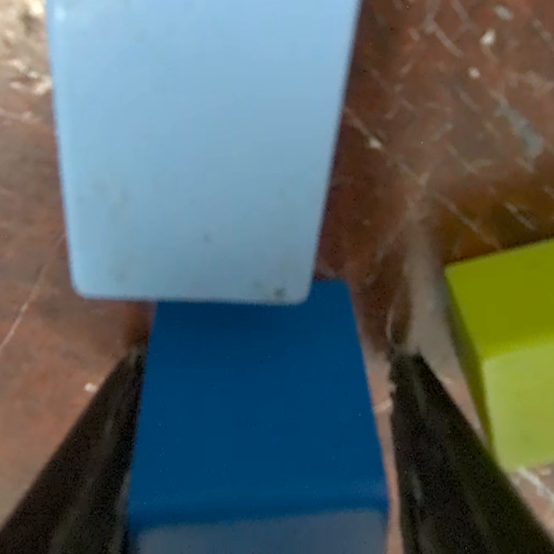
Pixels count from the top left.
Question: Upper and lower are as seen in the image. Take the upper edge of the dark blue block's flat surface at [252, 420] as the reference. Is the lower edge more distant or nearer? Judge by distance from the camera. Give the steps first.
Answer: Normal (right, down, forward): x=0.05, y=-0.64, z=-0.77
Result: Nearer.

